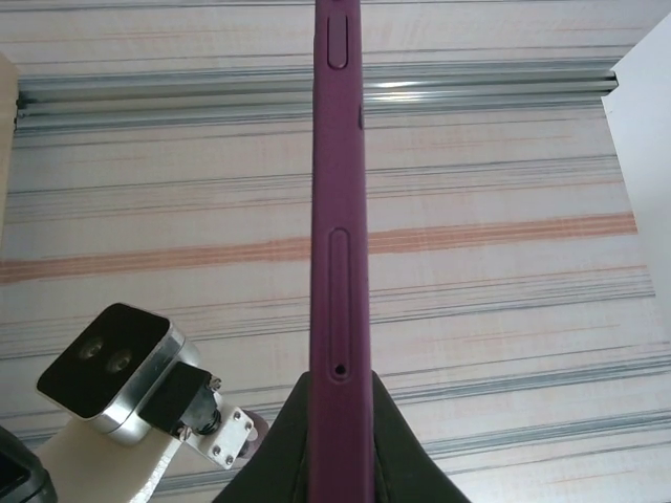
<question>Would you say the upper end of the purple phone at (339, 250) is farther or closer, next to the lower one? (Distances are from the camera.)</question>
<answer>farther</answer>
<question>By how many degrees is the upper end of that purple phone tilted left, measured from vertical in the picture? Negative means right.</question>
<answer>1</answer>
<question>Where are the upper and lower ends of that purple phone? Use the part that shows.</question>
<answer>(335, 0) and (343, 502)</answer>
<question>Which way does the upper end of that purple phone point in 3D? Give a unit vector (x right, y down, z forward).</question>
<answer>[-0.01, -0.96, 0.29]</answer>
